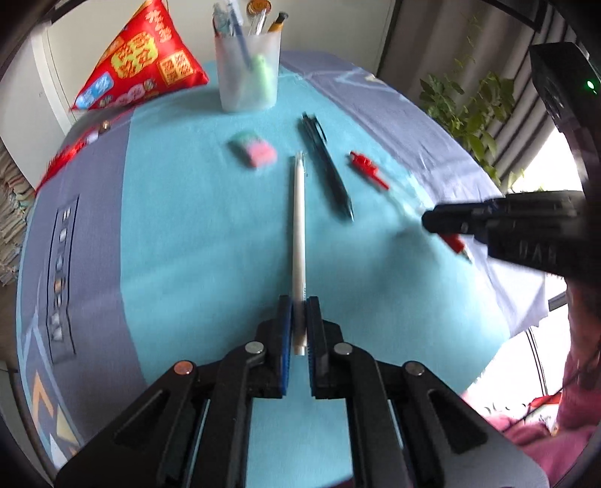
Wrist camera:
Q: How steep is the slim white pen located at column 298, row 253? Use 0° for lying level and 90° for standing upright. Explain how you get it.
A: Ends: upper column 298, row 152; lower column 299, row 355
Axis, lower to upper (right, down, forward): (-0.01, -0.87, 0.50)
Up: (0.08, -0.47, -0.88)
Result: 2 deg.
